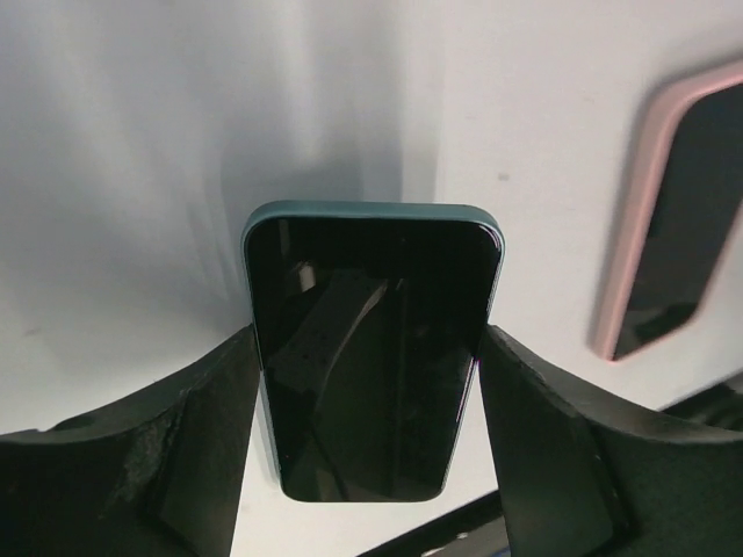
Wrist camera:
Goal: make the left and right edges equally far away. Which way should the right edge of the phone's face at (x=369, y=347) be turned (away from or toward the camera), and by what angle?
Turn it toward the camera by 4°.
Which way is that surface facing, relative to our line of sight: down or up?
Down.
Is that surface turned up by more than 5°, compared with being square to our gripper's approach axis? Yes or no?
Yes.
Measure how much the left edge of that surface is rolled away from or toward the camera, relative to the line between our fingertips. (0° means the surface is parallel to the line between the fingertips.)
Toward the camera by 3°.
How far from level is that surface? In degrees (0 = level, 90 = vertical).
22°.
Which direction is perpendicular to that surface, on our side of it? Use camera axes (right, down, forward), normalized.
(0.05, 0.57, -0.82)
